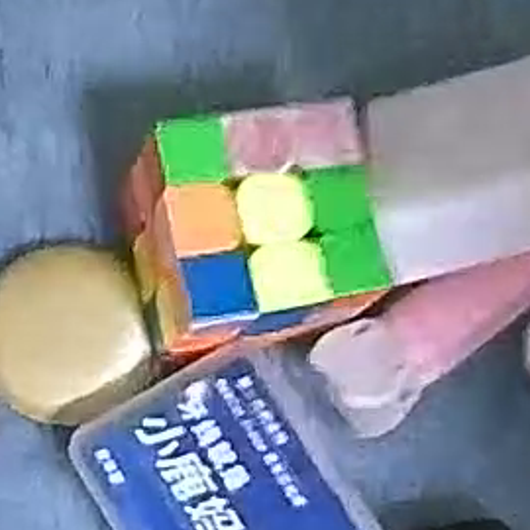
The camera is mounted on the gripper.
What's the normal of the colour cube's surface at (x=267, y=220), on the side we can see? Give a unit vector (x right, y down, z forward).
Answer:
(0.24, -0.23, -0.94)
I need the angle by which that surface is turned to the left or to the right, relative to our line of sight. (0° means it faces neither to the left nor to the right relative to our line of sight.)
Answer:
15 deg to the right.
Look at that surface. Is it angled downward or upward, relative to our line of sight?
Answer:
Upward.
